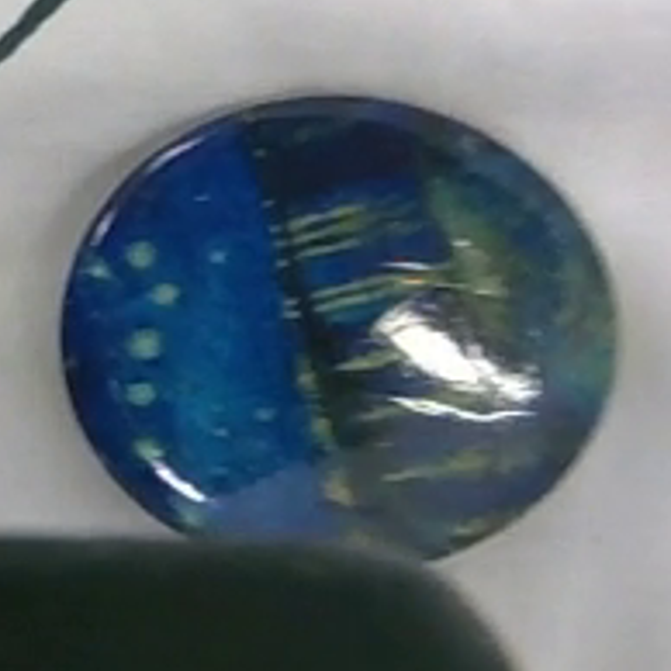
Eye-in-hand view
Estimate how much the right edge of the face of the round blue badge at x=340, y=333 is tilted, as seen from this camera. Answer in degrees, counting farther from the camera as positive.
13
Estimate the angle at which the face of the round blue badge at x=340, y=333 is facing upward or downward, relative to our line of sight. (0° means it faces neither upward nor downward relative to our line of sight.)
Downward by 12 degrees.
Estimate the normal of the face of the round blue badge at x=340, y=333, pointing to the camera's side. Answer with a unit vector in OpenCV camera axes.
(0.22, 0.20, -0.95)
